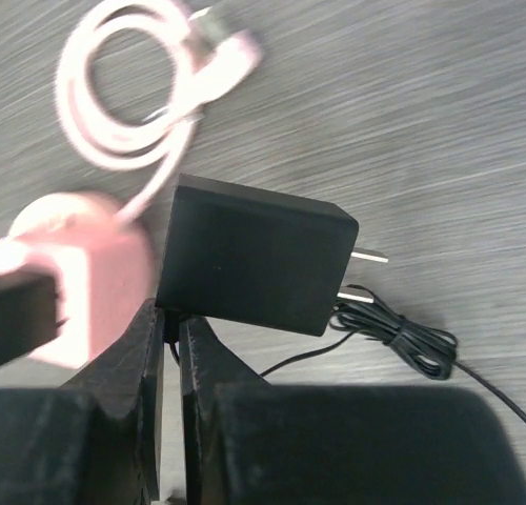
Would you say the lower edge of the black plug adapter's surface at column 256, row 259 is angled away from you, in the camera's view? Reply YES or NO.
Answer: YES
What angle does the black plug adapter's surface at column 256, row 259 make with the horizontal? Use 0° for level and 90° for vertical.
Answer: 24°
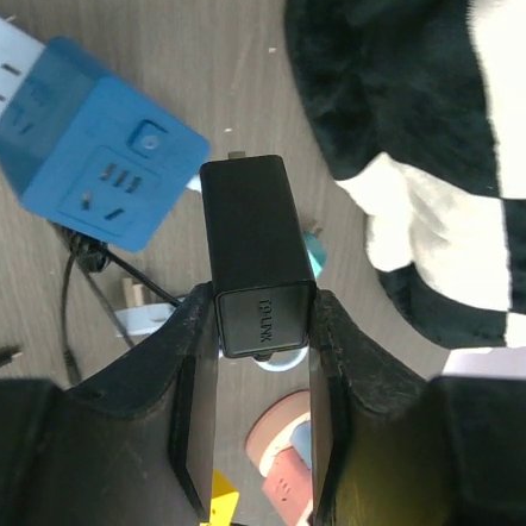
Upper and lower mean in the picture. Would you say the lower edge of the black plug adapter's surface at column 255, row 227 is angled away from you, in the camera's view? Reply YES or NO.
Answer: NO
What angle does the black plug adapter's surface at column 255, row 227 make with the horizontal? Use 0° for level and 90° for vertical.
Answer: 79°
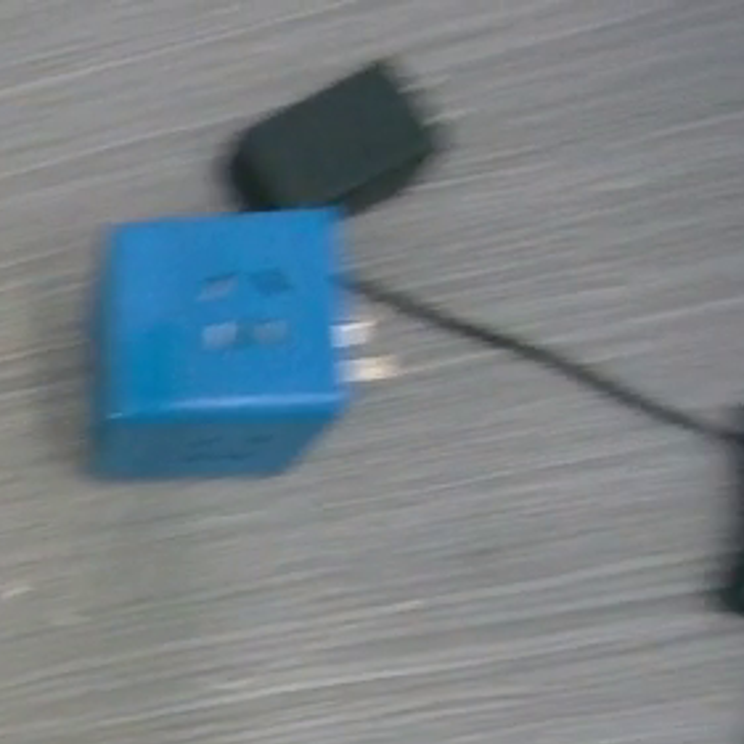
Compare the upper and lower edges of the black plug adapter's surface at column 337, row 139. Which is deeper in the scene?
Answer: Upper
